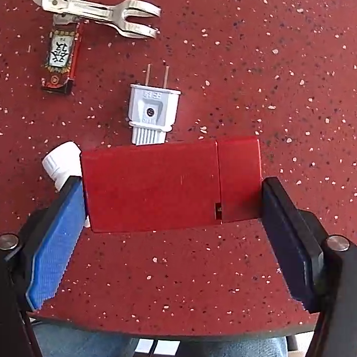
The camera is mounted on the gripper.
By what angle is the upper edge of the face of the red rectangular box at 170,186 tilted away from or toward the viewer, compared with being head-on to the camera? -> Toward by 12°.
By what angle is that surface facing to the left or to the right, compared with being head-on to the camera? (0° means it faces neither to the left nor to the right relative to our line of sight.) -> 0°.
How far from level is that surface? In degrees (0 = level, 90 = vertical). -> 9°.
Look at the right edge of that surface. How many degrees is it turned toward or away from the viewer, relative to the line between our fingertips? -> 0°.
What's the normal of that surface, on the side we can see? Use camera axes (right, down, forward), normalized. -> x=0.02, y=0.19, z=-0.98
